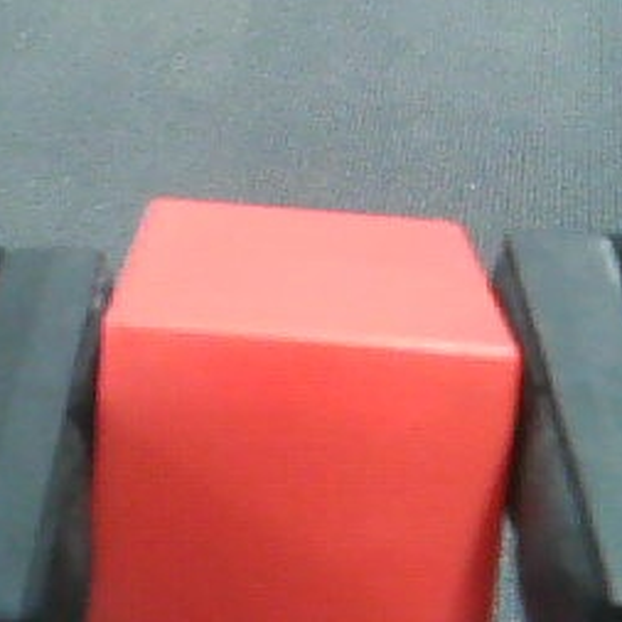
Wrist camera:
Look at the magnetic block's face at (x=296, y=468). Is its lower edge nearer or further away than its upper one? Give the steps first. Normal (right, down, forward): (0.02, 0.44, -0.90)
Result: further away
